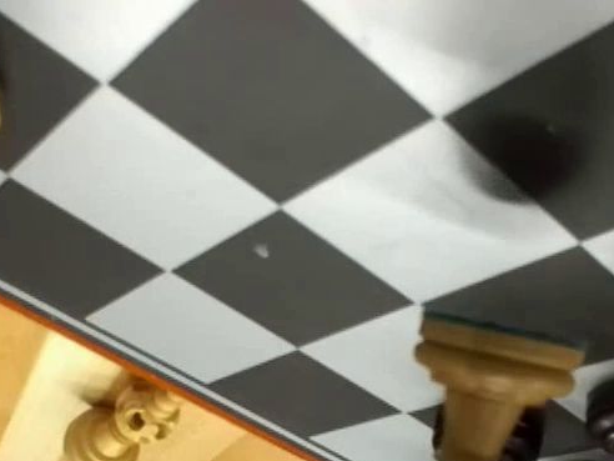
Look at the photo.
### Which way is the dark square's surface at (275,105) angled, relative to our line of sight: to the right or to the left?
left

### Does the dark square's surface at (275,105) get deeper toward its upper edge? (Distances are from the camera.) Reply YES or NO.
NO

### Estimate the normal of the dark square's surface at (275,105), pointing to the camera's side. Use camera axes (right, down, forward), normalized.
(-0.19, 0.80, -0.57)

